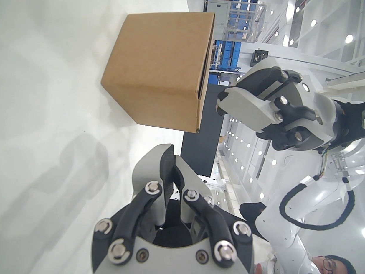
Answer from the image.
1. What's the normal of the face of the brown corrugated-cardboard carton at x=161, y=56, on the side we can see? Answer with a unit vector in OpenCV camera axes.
x=-0.08, y=-0.31, z=-0.95
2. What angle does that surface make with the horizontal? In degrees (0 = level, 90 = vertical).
88°
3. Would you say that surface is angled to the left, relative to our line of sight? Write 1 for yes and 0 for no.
1
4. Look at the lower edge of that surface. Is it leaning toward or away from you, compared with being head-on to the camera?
toward
